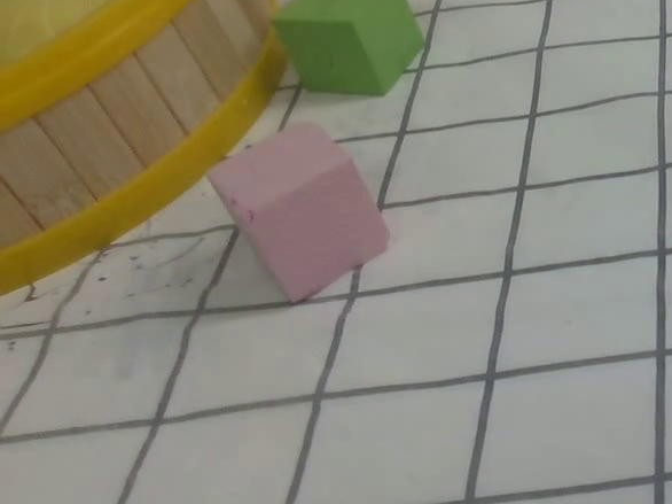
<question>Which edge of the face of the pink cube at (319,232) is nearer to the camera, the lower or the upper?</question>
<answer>upper</answer>
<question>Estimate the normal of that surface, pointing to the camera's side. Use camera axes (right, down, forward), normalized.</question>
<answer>[0.36, 0.48, -0.80]</answer>
